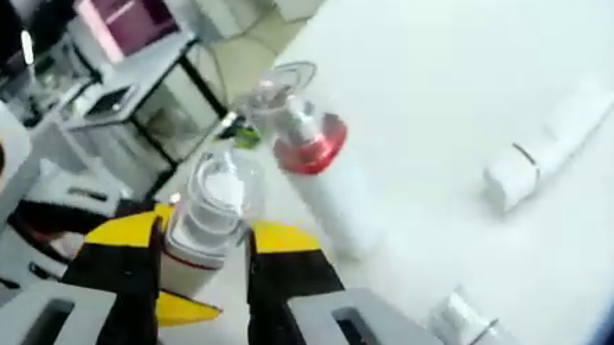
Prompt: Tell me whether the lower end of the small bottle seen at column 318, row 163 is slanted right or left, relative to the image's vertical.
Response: right

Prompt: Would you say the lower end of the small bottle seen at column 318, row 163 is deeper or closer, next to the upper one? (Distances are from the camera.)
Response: deeper

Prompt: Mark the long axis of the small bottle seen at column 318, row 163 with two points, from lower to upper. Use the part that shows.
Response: column 368, row 254 and column 263, row 74

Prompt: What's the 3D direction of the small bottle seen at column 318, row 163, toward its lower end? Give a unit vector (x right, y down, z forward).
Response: [0.44, 0.70, 0.56]

